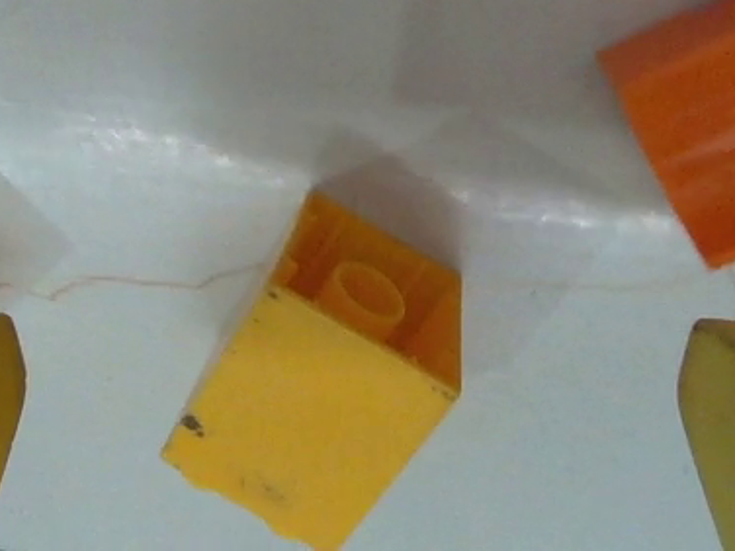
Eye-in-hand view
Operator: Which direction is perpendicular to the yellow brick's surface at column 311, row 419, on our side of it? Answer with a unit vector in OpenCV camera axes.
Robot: x=-0.11, y=0.47, z=-0.88
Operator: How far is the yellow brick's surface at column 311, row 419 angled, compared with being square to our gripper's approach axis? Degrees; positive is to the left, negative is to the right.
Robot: 8
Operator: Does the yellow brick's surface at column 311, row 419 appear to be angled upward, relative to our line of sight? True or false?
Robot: false
